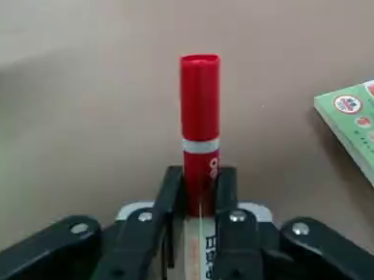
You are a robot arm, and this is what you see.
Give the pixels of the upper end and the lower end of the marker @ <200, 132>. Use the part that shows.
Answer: <200, 54> and <201, 215>
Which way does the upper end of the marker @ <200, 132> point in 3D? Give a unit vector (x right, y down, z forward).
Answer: (-0.02, -0.91, -0.42)
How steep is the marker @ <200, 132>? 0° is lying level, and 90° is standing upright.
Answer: 64°
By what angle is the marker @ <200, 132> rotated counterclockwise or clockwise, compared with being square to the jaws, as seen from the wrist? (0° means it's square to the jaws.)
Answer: CW by 1°
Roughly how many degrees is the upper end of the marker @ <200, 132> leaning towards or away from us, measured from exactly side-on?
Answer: towards by 25°
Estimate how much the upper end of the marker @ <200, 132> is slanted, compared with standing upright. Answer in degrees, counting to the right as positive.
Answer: 12
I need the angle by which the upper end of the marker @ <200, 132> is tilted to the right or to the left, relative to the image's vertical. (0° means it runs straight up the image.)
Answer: 0°
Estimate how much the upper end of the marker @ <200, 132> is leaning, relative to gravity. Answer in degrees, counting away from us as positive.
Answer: 24
